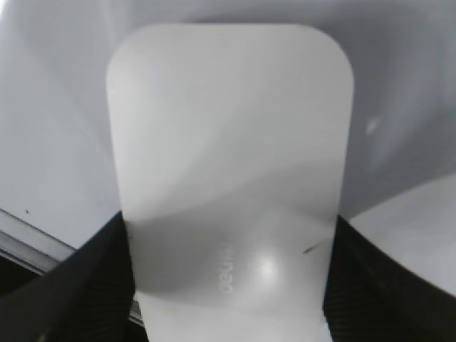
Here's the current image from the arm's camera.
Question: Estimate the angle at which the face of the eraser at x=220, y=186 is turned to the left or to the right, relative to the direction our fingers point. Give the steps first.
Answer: Normal (right, down, forward): (-0.07, 0.41, -0.91)
Fingers: (-0.02, -0.45, 0.89)
Result: left by 5 degrees

